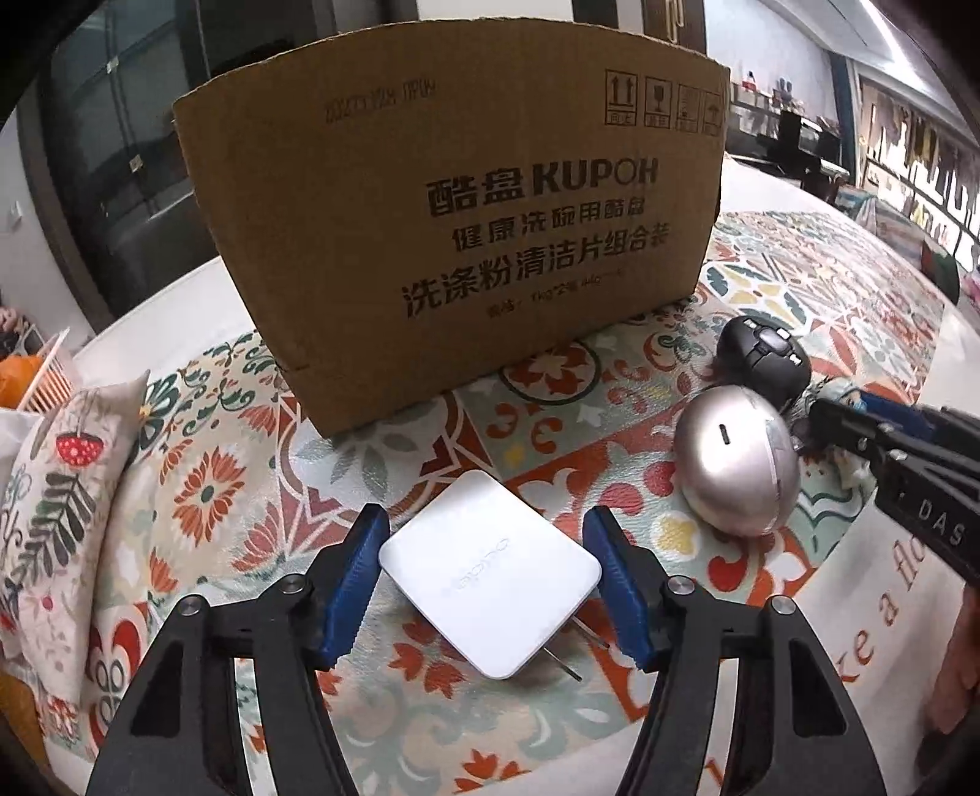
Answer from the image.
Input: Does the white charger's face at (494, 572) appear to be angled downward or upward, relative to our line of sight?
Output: Up
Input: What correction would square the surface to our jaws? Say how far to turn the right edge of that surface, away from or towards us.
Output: Turn it away from us by 7 deg
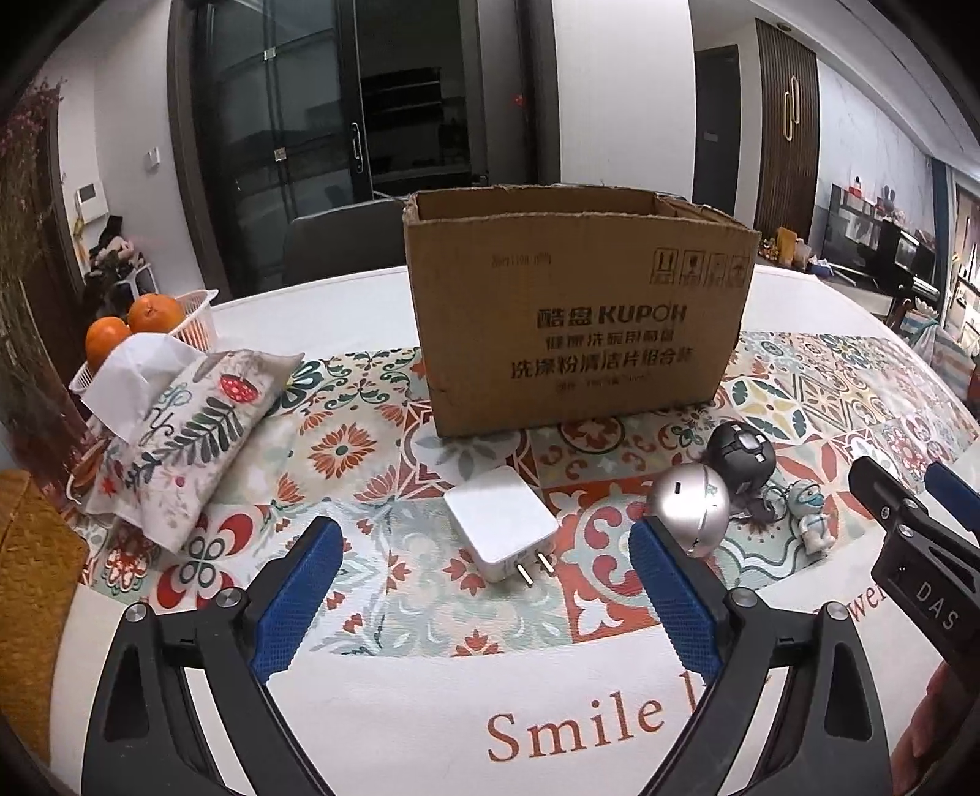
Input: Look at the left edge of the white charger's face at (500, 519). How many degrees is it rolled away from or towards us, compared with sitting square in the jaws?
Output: Away by 3 deg
